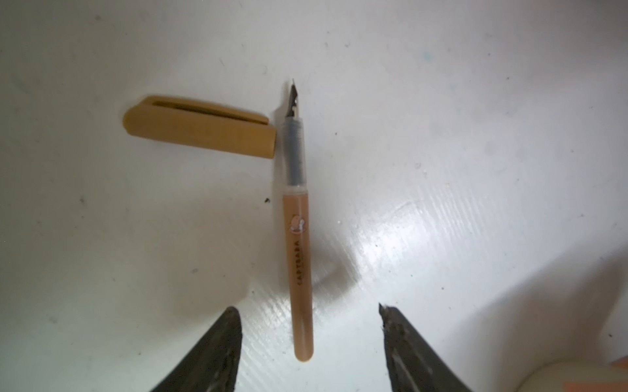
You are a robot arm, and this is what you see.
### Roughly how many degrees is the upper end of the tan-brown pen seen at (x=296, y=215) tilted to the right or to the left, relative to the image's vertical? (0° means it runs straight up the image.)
3 degrees to the left

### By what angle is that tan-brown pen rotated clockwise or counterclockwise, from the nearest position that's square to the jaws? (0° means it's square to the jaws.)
3 degrees counterclockwise

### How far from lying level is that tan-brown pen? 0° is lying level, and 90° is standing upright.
1 degree

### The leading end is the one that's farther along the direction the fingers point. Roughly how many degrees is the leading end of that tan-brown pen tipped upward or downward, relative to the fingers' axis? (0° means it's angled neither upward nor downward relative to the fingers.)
71 degrees upward

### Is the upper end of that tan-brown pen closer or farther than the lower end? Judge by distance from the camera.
Closer

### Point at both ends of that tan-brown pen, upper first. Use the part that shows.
(x=289, y=82) and (x=304, y=361)

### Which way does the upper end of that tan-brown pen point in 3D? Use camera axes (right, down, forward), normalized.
x=-0.04, y=-0.99, z=-0.14

